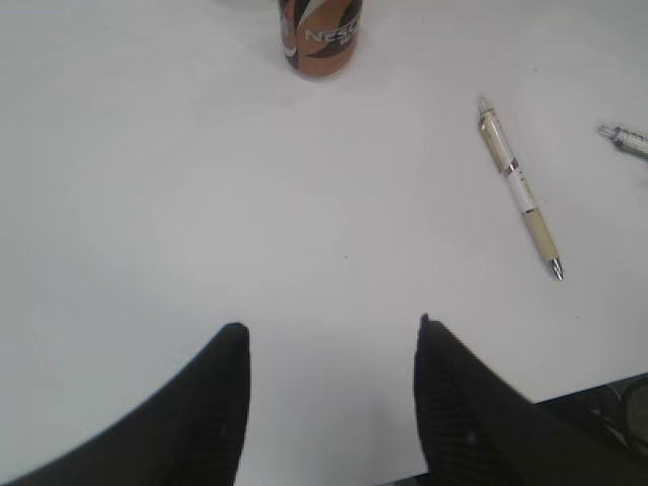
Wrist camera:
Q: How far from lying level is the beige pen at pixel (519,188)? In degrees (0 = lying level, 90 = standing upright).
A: 0°
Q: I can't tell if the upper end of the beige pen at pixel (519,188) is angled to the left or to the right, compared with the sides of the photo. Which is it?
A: Left
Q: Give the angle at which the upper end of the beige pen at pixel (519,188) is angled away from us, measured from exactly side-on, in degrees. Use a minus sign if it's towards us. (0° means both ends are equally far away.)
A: 5
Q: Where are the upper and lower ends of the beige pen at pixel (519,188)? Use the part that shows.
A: (477,99) and (562,279)
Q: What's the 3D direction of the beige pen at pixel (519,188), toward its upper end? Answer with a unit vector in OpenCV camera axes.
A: [-0.37, -0.92, 0.13]
